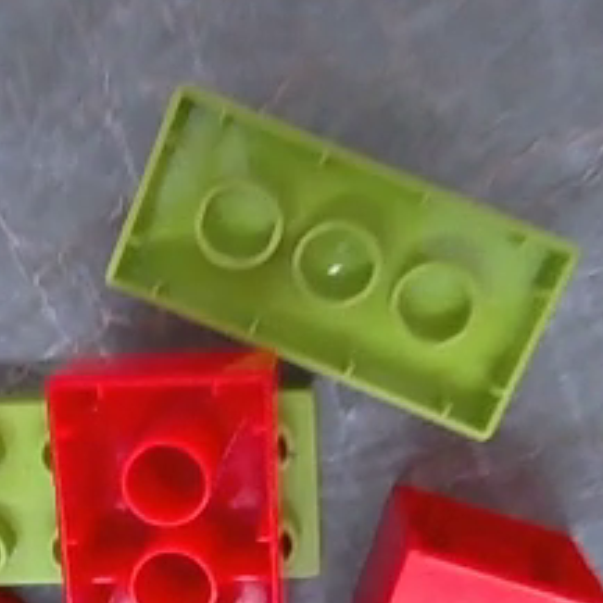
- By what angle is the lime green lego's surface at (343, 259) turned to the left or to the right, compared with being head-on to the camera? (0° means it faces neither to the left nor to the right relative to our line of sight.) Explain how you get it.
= Normal (right, down, forward): x=0.00, y=0.07, z=-1.00
Result: Right by 2 degrees
